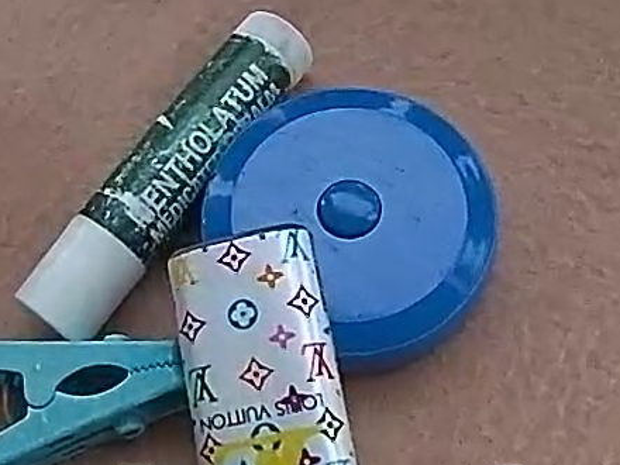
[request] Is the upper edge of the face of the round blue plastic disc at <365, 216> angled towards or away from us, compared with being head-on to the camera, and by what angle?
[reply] away by 26 deg
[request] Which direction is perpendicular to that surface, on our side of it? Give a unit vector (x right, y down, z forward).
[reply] [-0.04, -0.41, -0.91]
